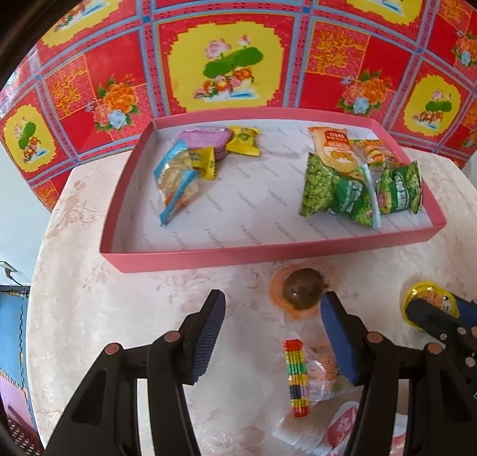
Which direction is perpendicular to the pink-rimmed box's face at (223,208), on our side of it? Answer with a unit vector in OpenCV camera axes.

x=-0.03, y=-0.53, z=-0.85

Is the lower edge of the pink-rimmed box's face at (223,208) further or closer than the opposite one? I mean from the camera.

Closer

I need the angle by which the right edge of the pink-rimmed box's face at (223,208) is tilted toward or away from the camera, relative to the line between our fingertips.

5° away

